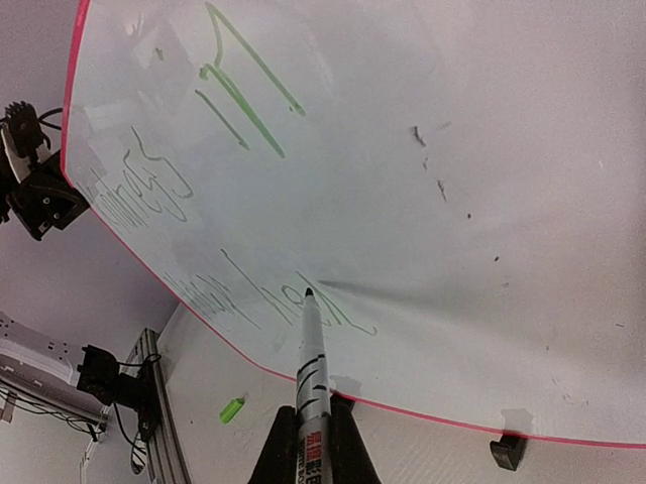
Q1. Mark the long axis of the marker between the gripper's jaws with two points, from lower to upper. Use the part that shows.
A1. [314, 483] and [312, 288]

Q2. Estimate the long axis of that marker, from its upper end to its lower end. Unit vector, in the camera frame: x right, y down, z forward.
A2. (0.03, 0.38, -0.92)

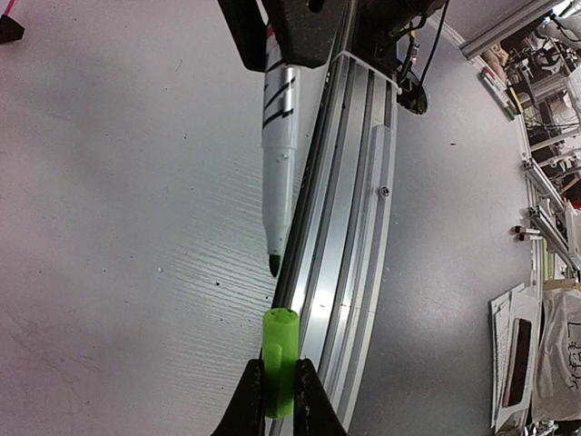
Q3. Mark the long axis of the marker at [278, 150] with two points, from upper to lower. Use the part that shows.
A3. [281, 24] and [275, 276]

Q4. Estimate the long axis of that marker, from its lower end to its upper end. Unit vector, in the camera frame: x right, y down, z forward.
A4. (0.03, -0.98, -0.21)

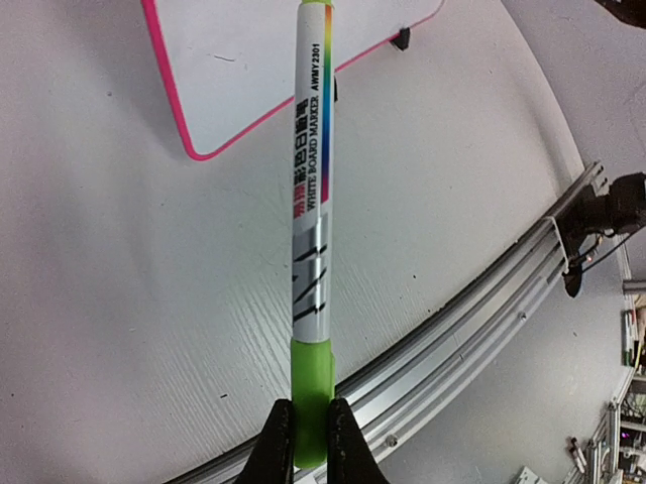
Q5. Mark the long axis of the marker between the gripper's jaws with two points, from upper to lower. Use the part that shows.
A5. [315, 0] and [310, 467]

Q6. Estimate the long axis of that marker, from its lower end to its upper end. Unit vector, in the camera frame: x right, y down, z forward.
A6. (0.01, -1.00, -0.03)

